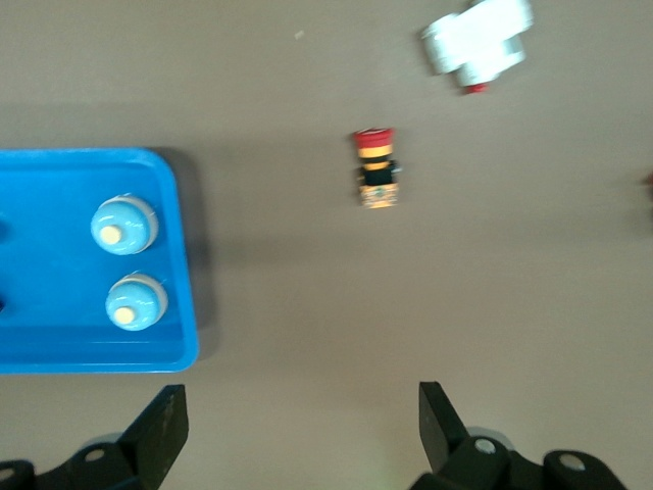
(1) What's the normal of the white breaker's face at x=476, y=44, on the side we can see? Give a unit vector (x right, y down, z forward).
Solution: x=0.00, y=0.32, z=-0.95
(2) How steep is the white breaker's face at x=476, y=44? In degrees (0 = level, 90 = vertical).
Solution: 1°
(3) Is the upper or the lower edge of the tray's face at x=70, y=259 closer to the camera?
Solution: upper
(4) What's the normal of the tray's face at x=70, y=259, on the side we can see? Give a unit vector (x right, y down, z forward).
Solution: x=-0.02, y=0.33, z=-0.94
